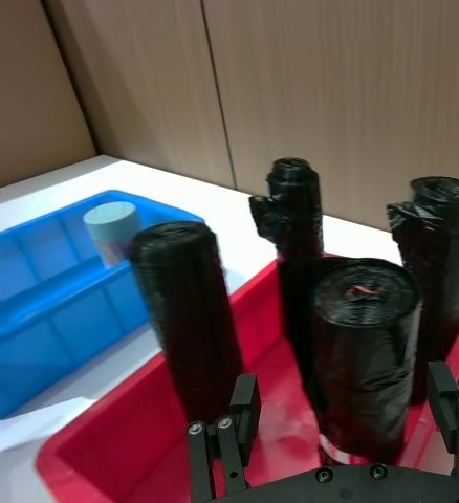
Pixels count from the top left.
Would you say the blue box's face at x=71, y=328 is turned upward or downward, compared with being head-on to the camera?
down
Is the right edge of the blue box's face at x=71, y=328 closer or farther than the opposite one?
farther
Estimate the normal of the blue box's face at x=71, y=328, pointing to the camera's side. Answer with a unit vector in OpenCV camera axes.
x=0.71, y=0.32, z=-0.62
